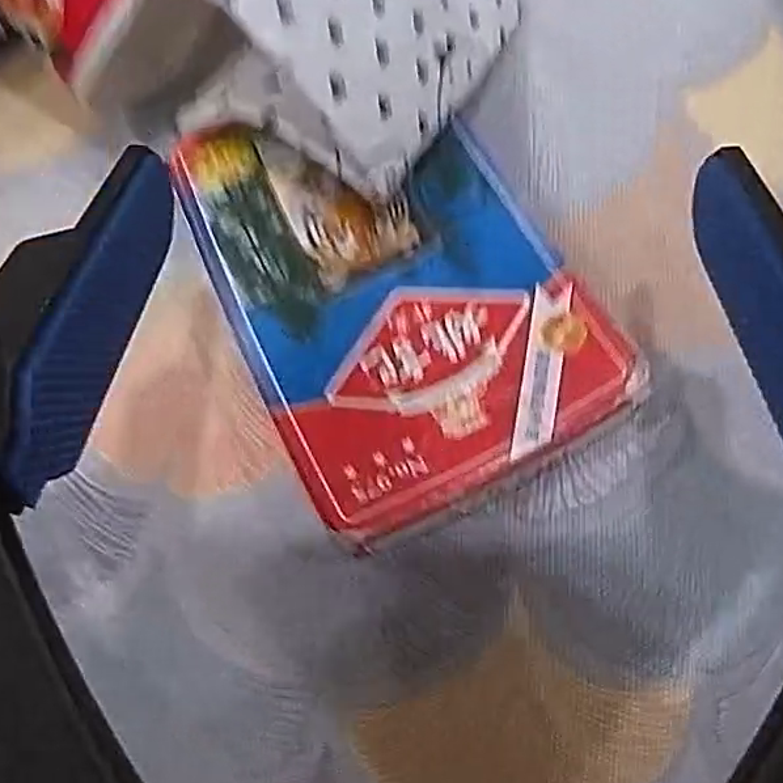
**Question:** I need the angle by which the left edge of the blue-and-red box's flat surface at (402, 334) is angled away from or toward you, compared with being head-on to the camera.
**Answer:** away from me by 8 degrees

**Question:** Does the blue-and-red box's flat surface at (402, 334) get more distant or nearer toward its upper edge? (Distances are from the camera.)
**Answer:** more distant

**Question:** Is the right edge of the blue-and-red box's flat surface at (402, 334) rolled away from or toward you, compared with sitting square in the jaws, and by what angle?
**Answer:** toward me by 6 degrees

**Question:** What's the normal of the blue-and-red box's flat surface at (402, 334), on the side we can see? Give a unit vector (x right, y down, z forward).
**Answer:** [-0.15, -0.22, -0.96]

